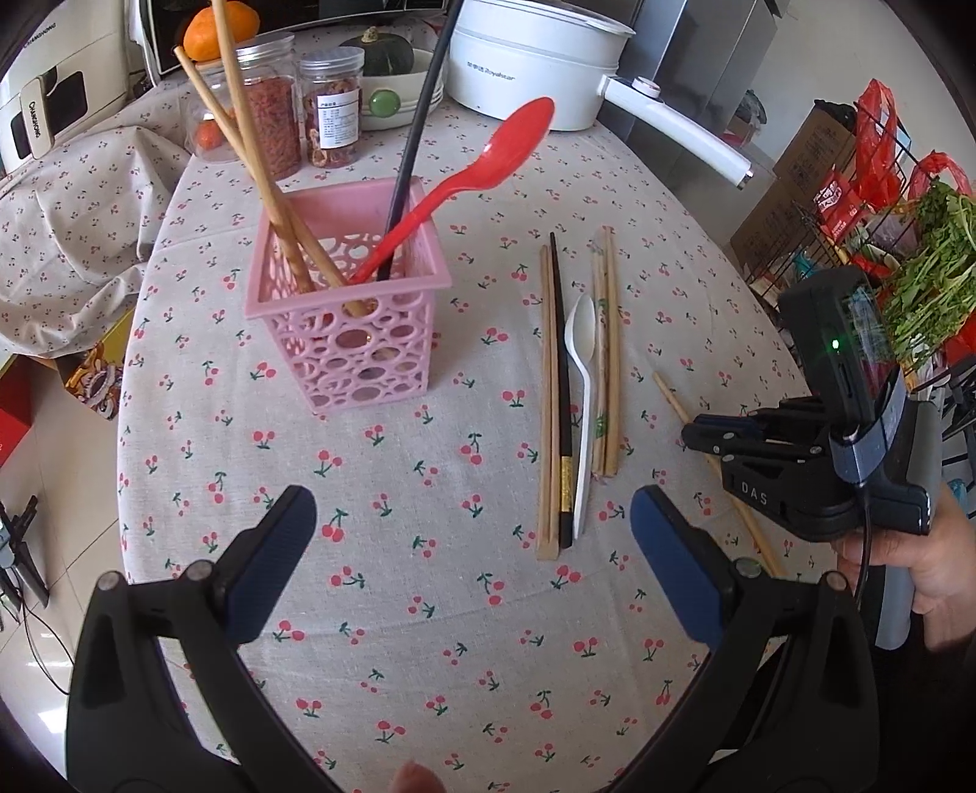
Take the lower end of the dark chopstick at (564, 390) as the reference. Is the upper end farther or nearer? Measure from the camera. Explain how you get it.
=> Ends: upper (551, 232); lower (565, 548)
Axis, lower to upper (right, down, forward): x=0.06, y=-0.89, z=0.45
Result: Farther
